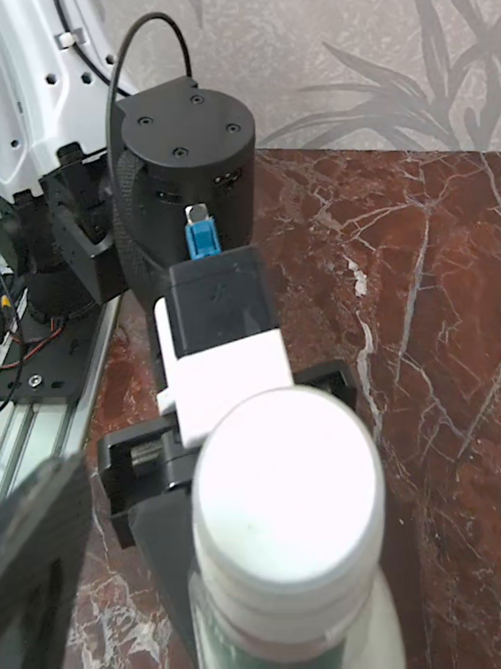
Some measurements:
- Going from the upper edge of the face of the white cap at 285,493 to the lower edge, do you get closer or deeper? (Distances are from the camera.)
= Closer.
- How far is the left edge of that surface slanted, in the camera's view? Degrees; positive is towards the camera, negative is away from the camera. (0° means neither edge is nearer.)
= -4
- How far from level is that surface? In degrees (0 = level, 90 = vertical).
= 8 deg.
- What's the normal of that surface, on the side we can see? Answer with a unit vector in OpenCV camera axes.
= x=-0.10, y=-0.54, z=-0.83
